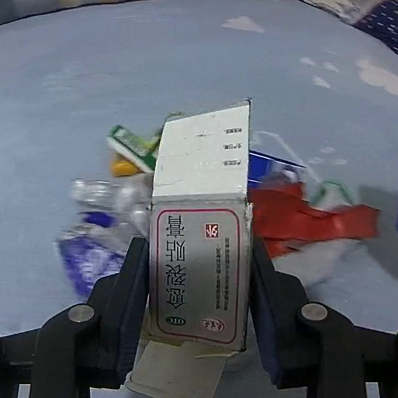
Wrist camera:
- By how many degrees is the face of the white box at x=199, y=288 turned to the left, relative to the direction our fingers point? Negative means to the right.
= 21
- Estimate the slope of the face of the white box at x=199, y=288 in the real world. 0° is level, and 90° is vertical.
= 46°
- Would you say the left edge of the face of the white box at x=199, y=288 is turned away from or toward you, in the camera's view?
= away
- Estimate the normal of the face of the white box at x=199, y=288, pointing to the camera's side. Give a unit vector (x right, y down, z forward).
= [-0.32, -0.02, -0.95]
